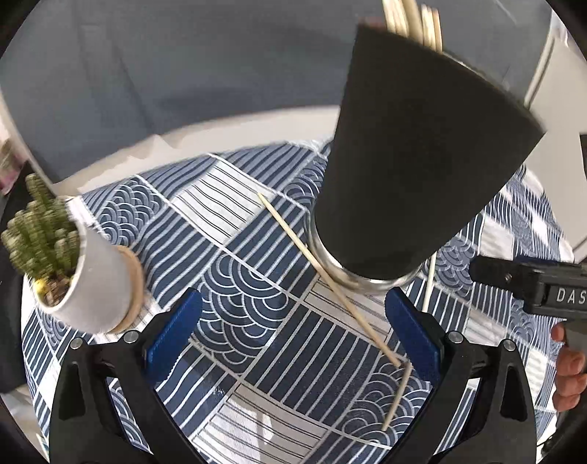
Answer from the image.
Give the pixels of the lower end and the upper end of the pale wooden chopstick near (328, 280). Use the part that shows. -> (399, 366) and (257, 192)
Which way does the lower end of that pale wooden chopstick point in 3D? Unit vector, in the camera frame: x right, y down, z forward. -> [0.59, 0.72, -0.36]
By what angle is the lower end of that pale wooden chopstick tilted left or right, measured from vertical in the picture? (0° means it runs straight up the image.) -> 39 degrees right
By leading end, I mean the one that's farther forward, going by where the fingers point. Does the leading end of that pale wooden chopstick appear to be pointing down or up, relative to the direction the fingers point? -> up
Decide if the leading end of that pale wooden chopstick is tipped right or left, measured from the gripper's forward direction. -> left
